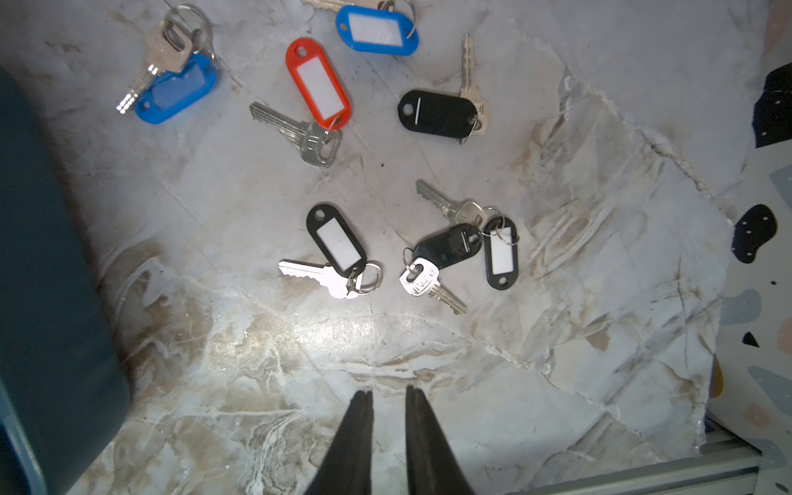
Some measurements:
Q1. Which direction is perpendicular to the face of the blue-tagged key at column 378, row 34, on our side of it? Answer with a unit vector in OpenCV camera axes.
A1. (0.44, -0.02, -0.90)

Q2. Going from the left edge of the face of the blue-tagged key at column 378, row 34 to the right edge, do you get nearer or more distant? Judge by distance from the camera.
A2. More distant.

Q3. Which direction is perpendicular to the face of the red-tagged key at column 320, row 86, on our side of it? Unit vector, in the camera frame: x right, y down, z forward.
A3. (0.13, 0.15, -0.98)

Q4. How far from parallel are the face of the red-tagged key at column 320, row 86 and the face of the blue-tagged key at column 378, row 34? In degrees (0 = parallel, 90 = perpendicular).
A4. 21°.

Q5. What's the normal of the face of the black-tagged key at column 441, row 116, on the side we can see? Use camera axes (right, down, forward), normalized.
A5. (0.04, 0.18, -0.98)

